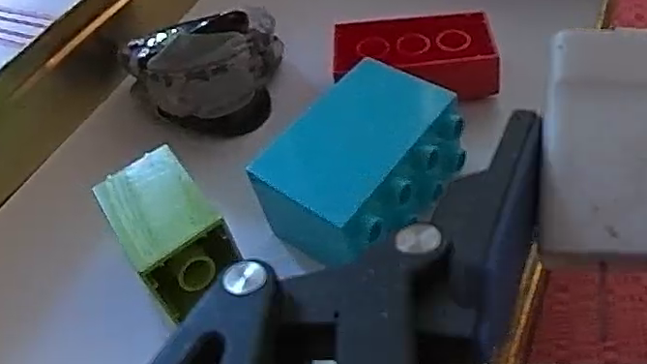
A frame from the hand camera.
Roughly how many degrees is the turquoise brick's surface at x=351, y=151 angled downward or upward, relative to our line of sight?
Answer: 43° up.
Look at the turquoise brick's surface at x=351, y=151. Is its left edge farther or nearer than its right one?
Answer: Farther.
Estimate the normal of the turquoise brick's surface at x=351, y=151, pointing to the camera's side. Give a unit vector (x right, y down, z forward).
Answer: (-0.19, -0.64, -0.75)
